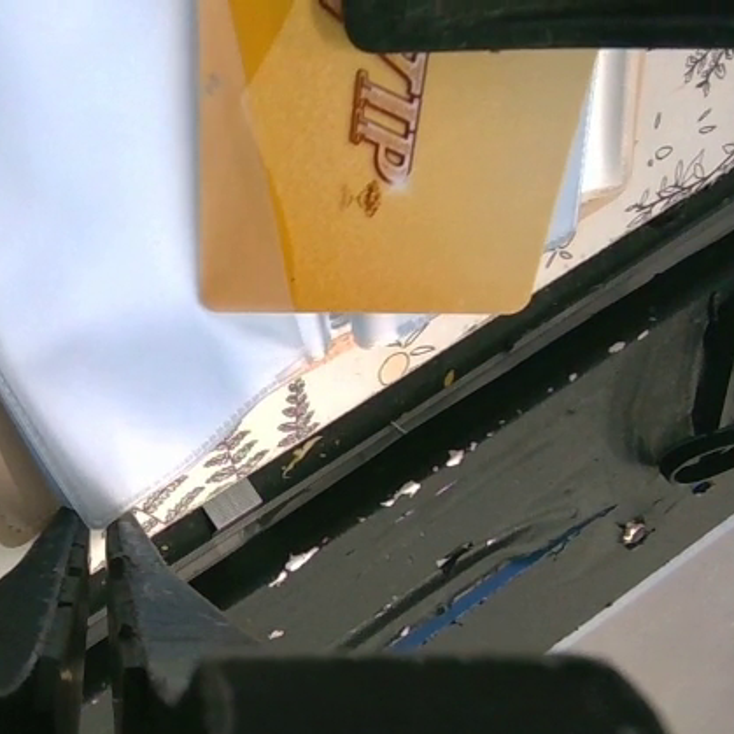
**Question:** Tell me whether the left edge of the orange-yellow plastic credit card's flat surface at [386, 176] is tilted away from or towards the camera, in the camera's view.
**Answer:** towards

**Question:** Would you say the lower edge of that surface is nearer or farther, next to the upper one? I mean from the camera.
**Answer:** farther

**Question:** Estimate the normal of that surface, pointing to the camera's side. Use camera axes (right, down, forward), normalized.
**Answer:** [0.20, 0.45, -0.87]

